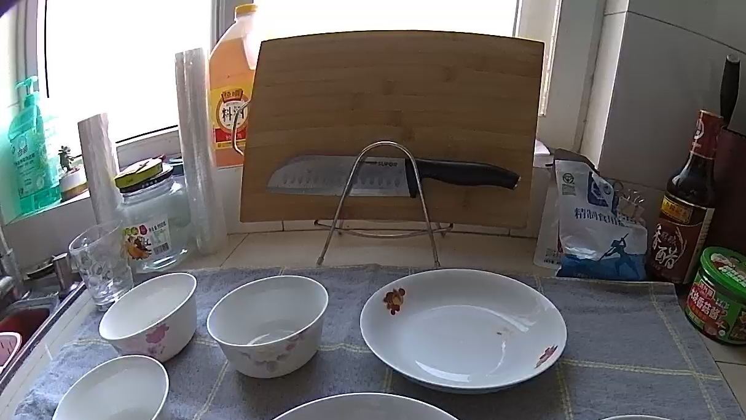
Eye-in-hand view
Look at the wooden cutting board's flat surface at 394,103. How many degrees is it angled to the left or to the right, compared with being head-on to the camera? left by 7 degrees
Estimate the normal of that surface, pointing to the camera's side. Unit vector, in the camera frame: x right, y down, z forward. [-0.17, -0.03, -0.99]
